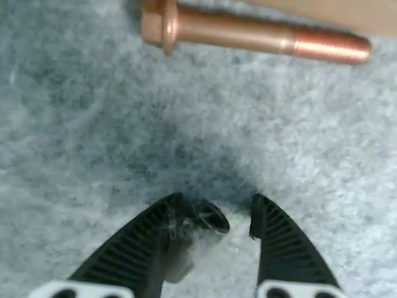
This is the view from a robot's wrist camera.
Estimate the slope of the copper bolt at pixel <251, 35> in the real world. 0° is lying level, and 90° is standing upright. 4°.
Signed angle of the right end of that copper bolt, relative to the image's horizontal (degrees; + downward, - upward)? 8
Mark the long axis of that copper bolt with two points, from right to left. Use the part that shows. <370, 52> and <141, 19>
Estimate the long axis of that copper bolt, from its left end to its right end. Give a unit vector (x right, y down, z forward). x=0.99, y=0.10, z=0.06
